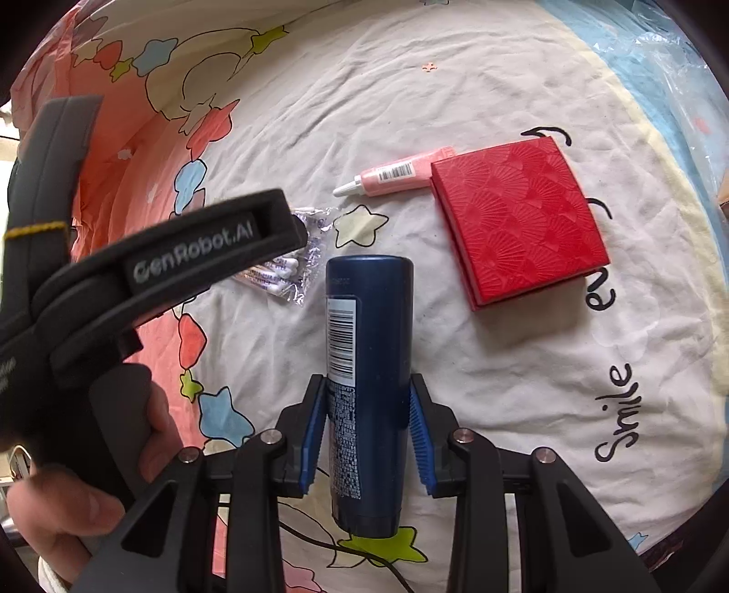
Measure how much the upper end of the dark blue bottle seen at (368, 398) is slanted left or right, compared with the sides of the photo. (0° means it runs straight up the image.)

1 degree right

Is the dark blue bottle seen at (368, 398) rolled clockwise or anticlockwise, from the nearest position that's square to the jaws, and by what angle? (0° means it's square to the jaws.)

0 degrees

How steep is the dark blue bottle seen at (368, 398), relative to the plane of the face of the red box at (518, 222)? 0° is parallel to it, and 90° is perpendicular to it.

3 degrees

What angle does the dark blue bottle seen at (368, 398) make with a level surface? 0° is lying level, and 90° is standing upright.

3 degrees

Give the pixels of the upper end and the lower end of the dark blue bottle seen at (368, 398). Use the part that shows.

(369, 255) and (366, 538)

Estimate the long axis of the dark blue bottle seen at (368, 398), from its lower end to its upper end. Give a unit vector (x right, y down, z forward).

x=0.01, y=-1.00, z=0.03

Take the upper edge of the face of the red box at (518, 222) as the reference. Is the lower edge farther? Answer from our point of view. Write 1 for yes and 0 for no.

0

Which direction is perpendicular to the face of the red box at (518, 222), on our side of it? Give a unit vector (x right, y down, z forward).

x=-0.31, y=-0.08, z=-0.95

